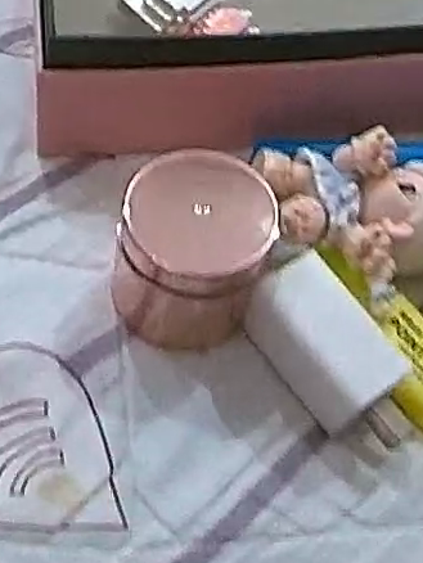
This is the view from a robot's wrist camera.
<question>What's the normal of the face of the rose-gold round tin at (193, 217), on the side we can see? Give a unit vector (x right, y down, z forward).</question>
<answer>[0.12, -0.42, -0.90]</answer>
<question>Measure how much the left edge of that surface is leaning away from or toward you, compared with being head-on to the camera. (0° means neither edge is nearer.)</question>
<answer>7° toward</answer>
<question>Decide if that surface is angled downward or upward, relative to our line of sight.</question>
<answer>up</answer>
